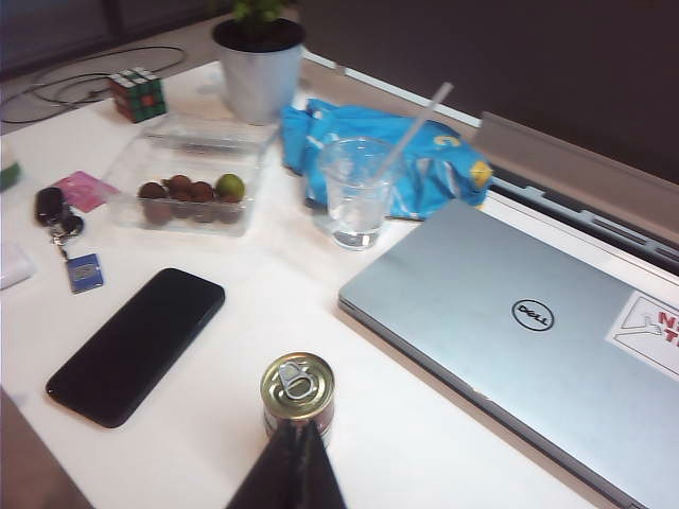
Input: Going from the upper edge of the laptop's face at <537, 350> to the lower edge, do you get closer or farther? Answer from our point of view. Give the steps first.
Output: Normal (right, down, forward): x=0.04, y=-0.72, z=-0.69
Result: closer
